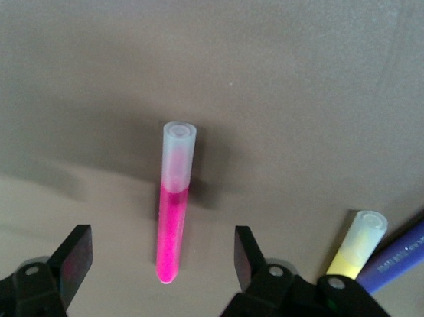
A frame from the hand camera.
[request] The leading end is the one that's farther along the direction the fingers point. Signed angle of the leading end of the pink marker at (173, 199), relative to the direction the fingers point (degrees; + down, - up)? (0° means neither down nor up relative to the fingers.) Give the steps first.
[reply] Ends: lower (165, 283); upper (180, 122)
Axis, upper to lower (right, down, forward): (-0.14, 0.78, 0.61)
Fingers: (-0.10, -0.16, 0.98)
Result: 61
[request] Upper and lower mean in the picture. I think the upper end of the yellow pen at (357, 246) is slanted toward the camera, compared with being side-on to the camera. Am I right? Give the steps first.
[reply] Ends: upper (376, 211); lower (338, 281)
Axis, lower to upper (right, down, forward): (0.09, -0.80, -0.59)
Result: yes
